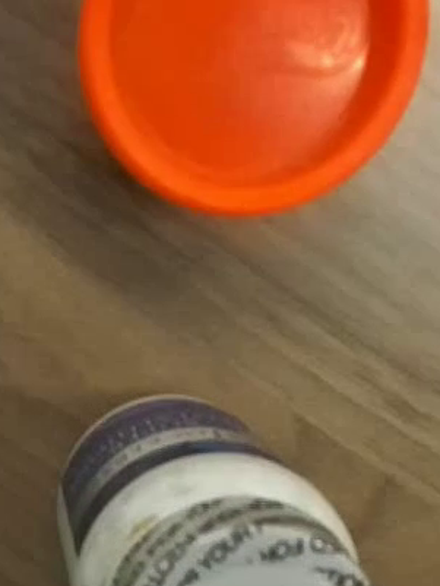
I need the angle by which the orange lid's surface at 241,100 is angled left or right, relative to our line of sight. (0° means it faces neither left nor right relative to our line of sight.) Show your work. Normal (right, down, forward): (0.22, 0.14, -0.97)
Result: Right by 14 degrees.
